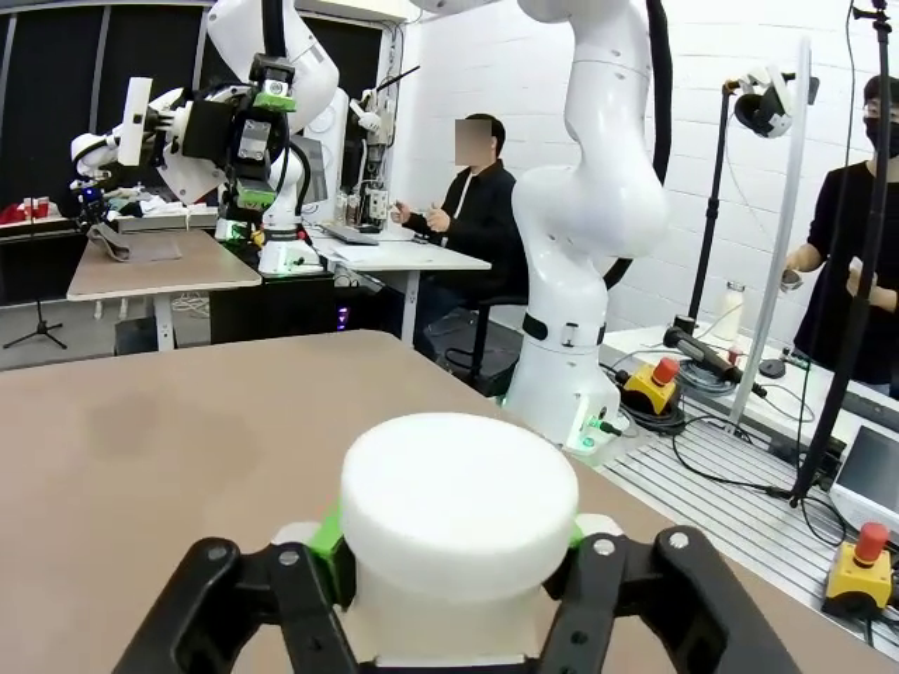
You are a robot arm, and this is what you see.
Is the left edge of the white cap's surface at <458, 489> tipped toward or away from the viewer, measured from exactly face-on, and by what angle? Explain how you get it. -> Normal (right, down, forward): x=0.04, y=-0.93, z=-0.36
Result: Toward the viewer by 4°.
